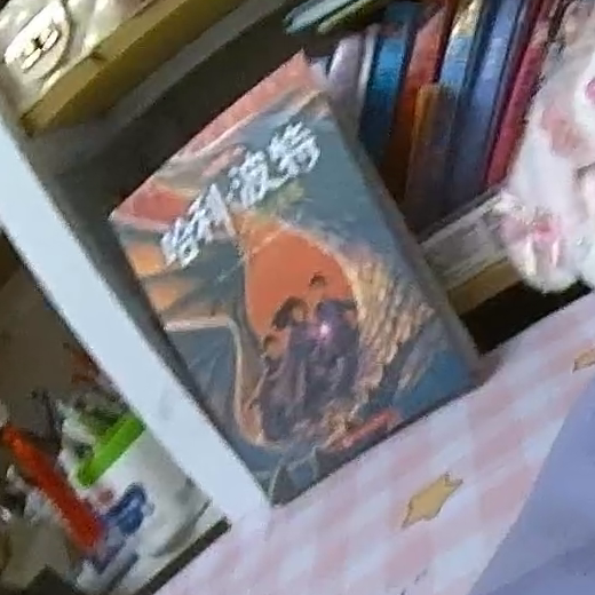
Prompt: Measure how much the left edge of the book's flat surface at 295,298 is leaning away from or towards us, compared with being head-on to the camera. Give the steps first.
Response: Normal (right, down, forward): (-0.43, 0.17, -0.89)
Result: Away from us by 26°.

